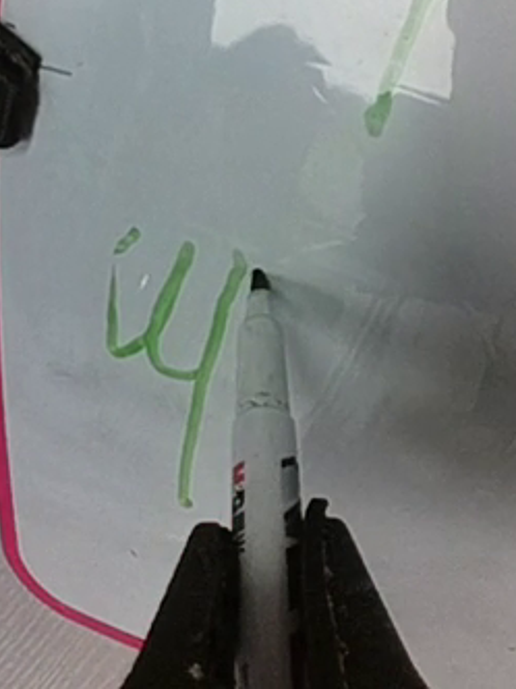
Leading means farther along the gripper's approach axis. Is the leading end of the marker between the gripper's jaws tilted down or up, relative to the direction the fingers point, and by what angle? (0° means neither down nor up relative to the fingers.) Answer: 3 degrees up
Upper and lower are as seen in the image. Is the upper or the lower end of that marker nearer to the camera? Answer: the lower end
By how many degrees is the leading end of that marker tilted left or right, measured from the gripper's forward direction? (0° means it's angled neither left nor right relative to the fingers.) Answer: 1 degree left
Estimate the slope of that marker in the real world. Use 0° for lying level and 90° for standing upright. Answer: 28 degrees
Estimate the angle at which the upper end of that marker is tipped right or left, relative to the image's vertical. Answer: 2 degrees left
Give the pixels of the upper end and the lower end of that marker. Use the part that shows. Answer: column 257, row 270 and column 271, row 688
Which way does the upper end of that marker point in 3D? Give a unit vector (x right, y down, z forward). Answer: [-0.02, -0.66, 0.75]
